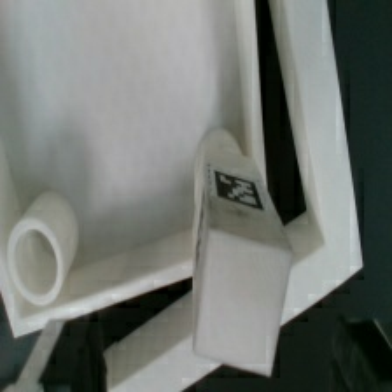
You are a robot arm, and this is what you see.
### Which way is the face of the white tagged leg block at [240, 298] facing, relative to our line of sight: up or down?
Down.

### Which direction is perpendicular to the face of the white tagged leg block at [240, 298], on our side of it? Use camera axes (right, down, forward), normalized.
x=-0.01, y=0.33, z=-0.94

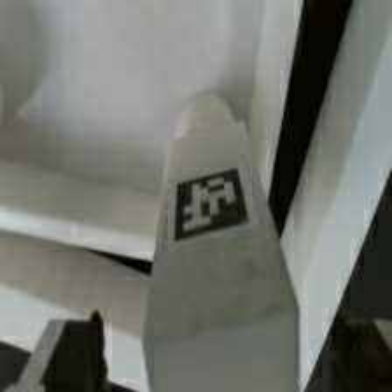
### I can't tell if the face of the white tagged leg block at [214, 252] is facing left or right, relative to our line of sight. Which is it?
Left.

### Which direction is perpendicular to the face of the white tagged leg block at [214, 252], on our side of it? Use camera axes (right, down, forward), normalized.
x=-0.15, y=-0.88, z=-0.44

